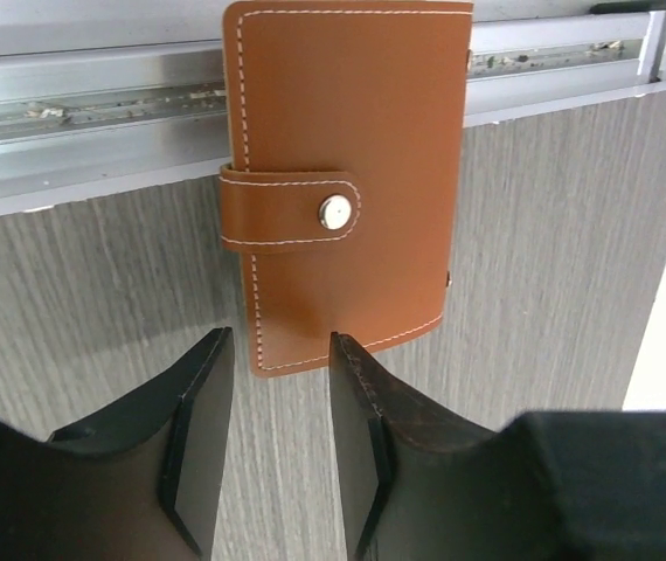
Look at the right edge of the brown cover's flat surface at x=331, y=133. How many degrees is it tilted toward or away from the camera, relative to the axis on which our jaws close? away by 25 degrees
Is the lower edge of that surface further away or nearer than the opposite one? further away
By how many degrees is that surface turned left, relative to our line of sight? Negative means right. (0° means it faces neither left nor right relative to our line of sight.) -30
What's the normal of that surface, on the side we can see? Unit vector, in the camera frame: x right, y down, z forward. [0.50, 0.36, -0.79]
